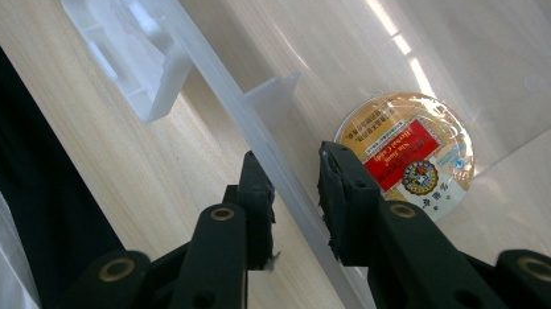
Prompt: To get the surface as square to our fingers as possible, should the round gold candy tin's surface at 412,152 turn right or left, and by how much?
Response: turn it 2 degrees right

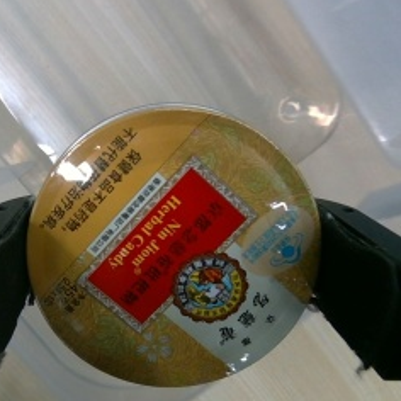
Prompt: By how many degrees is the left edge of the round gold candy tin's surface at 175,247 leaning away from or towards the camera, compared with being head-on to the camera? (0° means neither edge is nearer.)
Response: 6 degrees towards

